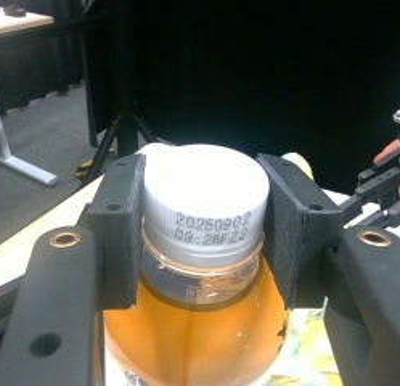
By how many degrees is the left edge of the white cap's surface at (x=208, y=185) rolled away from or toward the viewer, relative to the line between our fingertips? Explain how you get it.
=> Normal (right, down, forward): [0.06, -0.79, -0.61]
Line between the fingertips: [1.00, 0.00, 0.06]
Result: toward by 1°
